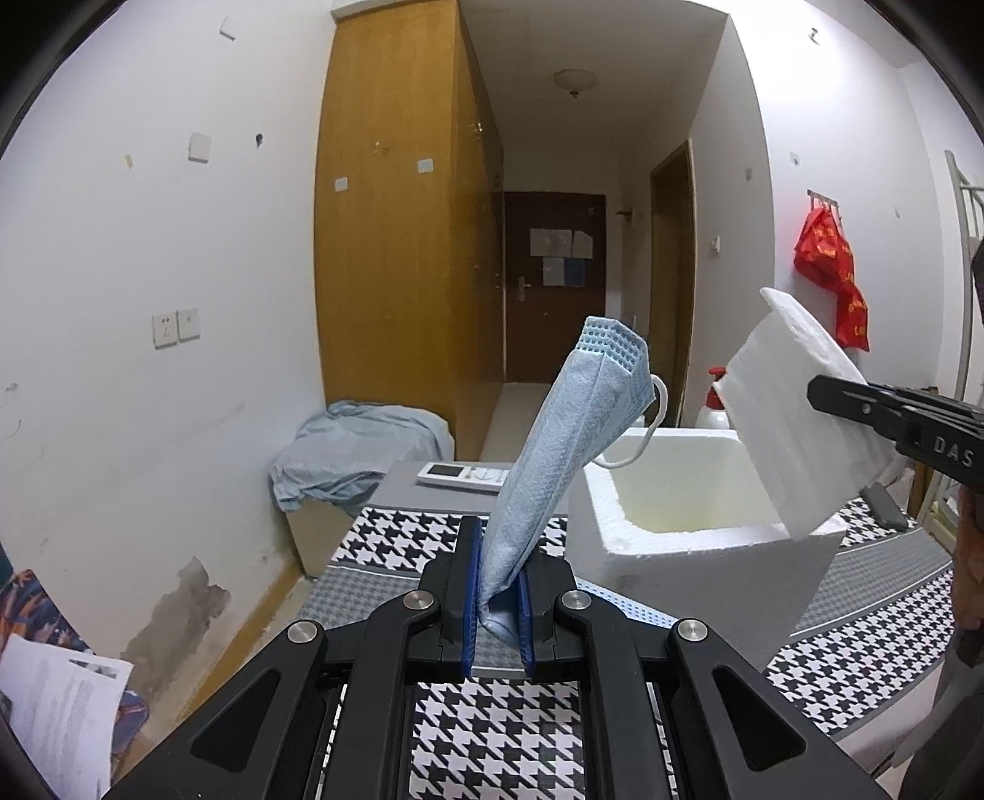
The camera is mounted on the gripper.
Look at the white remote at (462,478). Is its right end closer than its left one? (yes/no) yes
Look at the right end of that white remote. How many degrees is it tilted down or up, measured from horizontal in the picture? 7° down
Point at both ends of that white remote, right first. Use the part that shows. (507,483) and (417,472)
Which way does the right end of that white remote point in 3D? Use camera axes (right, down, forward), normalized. x=0.96, y=0.06, z=-0.26
